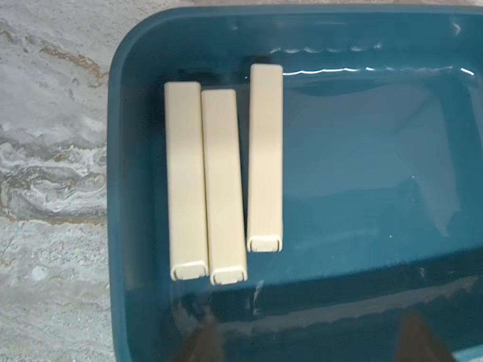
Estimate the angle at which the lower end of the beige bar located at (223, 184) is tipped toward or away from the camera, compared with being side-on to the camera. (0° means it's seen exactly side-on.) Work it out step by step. Ends: lower (230, 283); upper (216, 89)
Axis, upper to lower (right, down, forward): [0.10, 0.99, -0.08]
Result: 4 degrees toward
